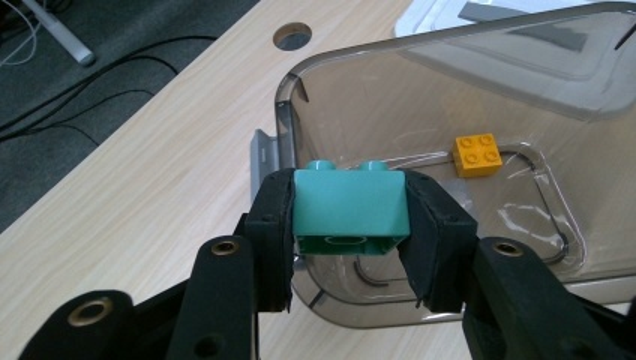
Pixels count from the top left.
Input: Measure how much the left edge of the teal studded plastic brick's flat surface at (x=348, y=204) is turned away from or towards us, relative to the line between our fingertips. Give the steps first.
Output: Normal (right, down, forward): [-0.01, -0.35, -0.94]
Line between the fingertips: [1.00, 0.00, 0.00]
Result: Away from us by 1 degree.
